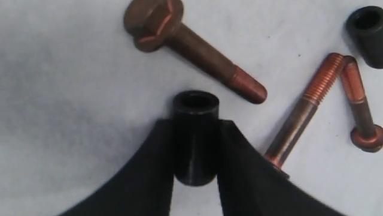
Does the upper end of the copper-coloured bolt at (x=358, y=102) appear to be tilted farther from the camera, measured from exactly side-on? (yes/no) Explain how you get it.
Ends: upper (x=346, y=56); lower (x=369, y=152)
Axis, lower to upper (right, down, forward): x=-0.45, y=-0.65, z=-0.62
Result: no
